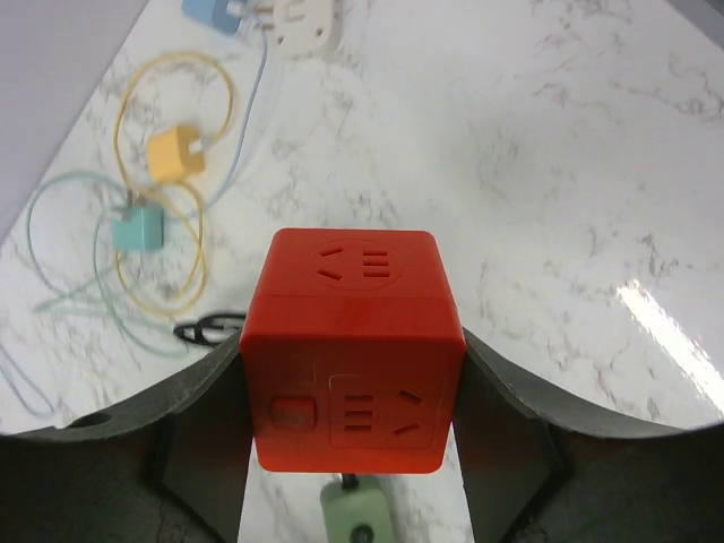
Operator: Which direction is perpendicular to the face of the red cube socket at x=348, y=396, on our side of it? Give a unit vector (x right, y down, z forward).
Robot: x=0.01, y=0.49, z=-0.87
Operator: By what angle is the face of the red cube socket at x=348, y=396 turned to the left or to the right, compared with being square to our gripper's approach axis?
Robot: 0°
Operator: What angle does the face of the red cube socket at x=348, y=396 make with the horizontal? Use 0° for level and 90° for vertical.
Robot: 37°
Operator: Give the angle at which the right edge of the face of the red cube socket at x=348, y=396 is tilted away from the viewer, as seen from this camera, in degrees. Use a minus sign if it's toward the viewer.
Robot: -1
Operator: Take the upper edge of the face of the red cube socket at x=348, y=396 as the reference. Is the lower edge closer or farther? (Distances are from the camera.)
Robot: farther
